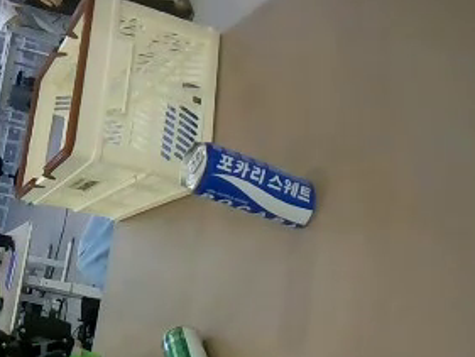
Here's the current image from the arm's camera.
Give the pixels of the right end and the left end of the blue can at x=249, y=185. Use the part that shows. x=314, y=209 and x=183, y=163
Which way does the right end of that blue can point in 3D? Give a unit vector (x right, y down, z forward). x=0.87, y=0.28, z=0.41
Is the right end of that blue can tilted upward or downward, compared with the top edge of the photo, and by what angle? 19 deg downward
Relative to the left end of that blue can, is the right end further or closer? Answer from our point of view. further
